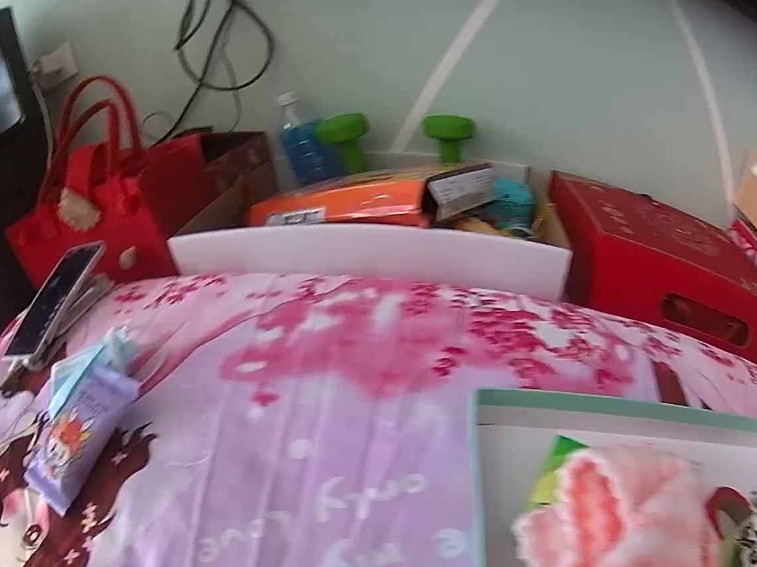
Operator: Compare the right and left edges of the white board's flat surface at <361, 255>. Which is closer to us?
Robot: The right edge
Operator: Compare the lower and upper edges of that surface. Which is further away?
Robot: The lower edge
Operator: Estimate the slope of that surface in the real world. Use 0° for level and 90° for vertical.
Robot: 78°
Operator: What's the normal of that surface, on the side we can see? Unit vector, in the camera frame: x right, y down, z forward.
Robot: [-0.19, 0.34, -0.92]
